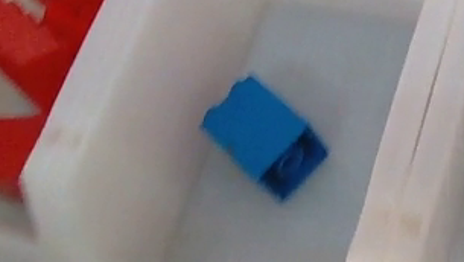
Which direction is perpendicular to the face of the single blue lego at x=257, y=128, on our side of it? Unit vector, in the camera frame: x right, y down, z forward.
x=-0.45, y=-0.39, z=-0.81

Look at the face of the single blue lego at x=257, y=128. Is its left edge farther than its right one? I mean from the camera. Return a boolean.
True

